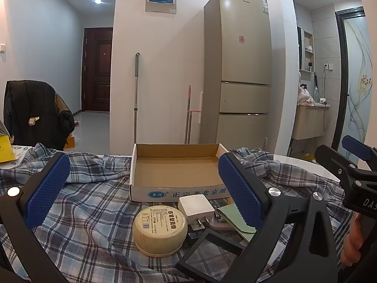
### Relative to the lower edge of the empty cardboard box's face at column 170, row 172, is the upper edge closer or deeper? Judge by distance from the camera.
Deeper.

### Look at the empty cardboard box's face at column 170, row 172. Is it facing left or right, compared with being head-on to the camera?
Right.

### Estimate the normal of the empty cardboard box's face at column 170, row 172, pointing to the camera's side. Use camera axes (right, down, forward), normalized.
[0.11, -0.91, -0.40]

